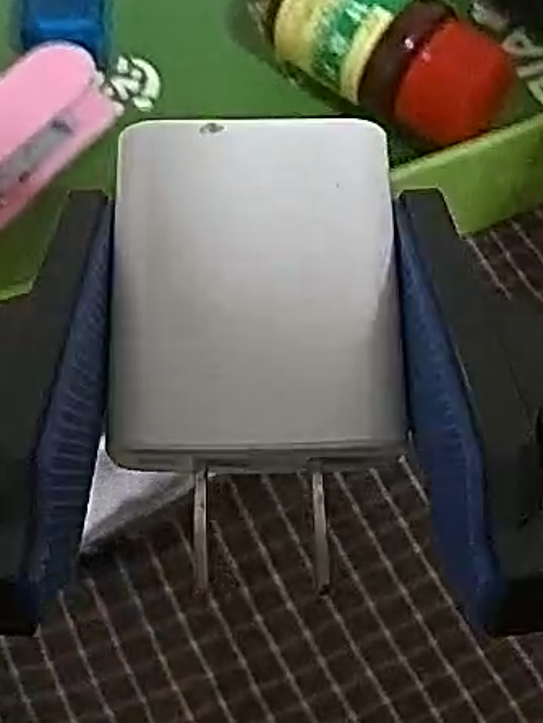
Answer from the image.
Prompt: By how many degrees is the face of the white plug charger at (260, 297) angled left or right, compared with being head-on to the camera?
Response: right by 2 degrees

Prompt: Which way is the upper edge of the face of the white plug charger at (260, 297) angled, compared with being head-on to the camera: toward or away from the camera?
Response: away

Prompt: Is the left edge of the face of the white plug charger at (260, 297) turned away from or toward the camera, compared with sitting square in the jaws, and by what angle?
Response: 0 degrees

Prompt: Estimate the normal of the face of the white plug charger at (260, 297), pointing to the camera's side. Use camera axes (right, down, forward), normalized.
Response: (0.05, -0.18, -0.98)

